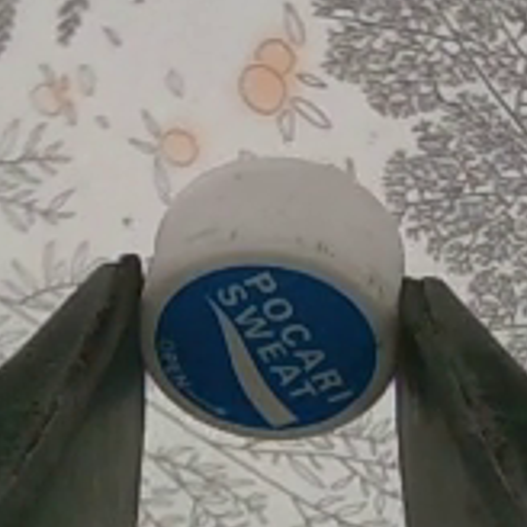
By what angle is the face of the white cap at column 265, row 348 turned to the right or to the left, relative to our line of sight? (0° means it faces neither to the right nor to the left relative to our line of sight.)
To the left by 4 deg.
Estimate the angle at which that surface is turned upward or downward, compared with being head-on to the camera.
Downward by 39 deg.
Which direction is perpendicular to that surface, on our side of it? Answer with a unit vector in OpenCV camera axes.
(-0.06, 0.58, -0.81)
